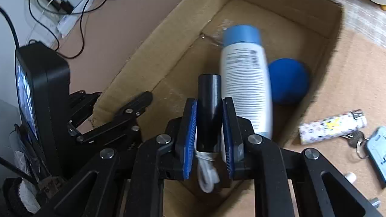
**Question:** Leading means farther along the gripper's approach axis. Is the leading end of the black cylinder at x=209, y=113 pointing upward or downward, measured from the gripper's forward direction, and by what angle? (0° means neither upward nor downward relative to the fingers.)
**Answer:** upward by 61 deg

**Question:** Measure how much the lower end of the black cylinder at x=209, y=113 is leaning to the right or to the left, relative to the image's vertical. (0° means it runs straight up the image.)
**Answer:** to the left by 2 deg

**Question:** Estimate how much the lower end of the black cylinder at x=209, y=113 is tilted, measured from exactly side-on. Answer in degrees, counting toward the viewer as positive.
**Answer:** -3

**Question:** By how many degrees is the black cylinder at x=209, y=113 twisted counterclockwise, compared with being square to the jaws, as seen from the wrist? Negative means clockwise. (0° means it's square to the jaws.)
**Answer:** -2

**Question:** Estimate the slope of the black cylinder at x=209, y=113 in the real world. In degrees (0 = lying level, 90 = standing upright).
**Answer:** 13 deg

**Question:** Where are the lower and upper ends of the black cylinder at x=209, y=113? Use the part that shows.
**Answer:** x=208, y=152 and x=210, y=74

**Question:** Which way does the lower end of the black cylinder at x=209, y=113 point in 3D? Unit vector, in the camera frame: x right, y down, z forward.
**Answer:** [-0.04, 1.00, 0.03]

